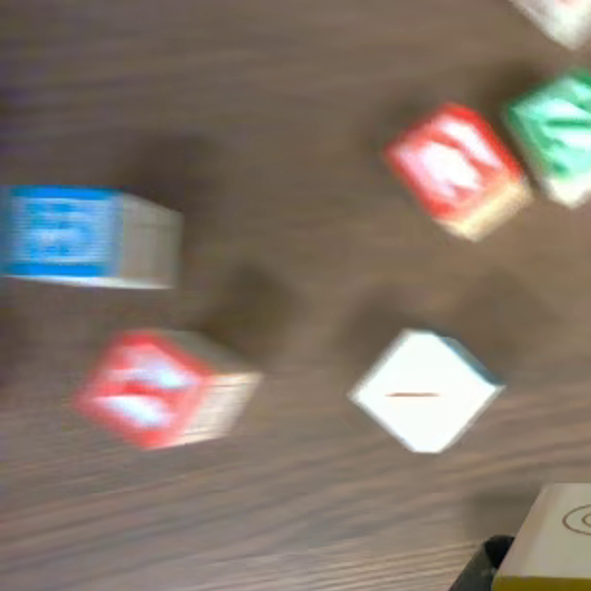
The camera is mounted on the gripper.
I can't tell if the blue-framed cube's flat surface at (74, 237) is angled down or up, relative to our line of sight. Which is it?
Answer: up
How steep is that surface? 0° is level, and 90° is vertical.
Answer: 1 degree
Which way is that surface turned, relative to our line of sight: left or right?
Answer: left
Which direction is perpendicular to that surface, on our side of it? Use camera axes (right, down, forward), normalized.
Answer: x=-0.44, y=-0.09, z=-0.89
